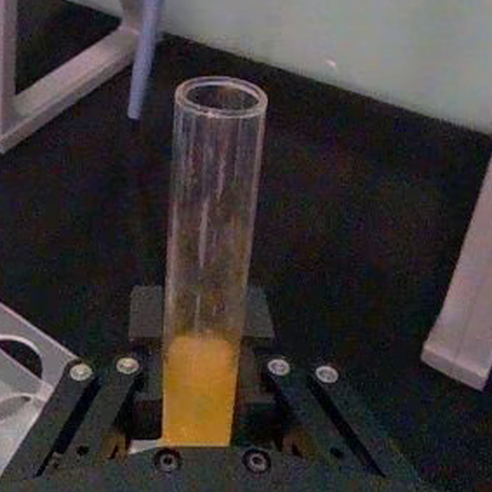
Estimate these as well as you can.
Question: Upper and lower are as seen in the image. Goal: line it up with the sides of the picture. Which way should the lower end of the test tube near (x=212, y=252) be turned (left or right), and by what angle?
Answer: turn it 6° right

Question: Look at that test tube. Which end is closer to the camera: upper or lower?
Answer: the upper end

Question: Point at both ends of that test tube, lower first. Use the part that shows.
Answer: (x=192, y=447) and (x=230, y=78)

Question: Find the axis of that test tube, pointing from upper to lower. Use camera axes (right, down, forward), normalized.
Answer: x=-0.11, y=0.82, z=0.56

